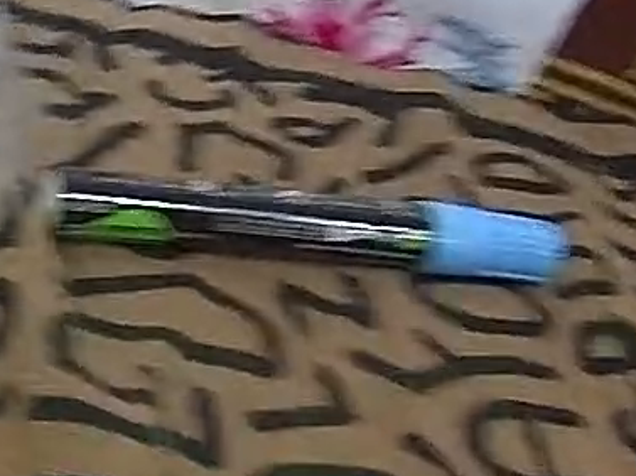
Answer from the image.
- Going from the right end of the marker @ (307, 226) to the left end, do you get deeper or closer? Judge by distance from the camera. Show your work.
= Ends: left (46, 207); right (567, 253)
Axis, right to left (right, down, forward): x=-0.90, y=-0.08, z=-0.43
Result: Closer
